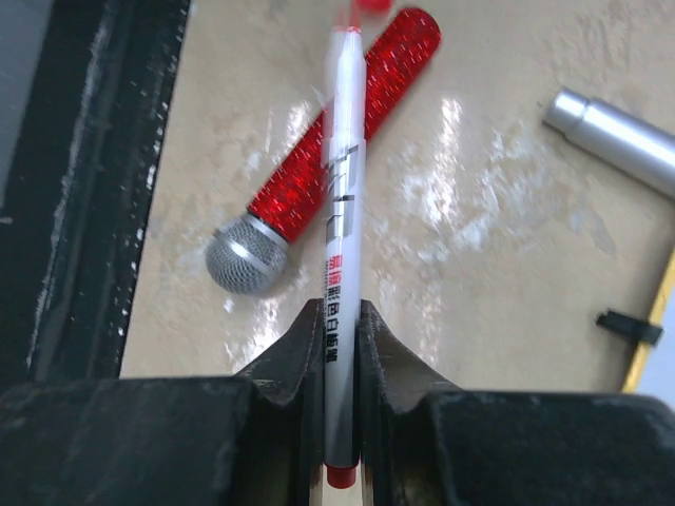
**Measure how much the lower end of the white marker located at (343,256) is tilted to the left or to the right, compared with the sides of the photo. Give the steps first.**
Ends: lower (335,487); upper (352,22)
Result: 2 deg to the left

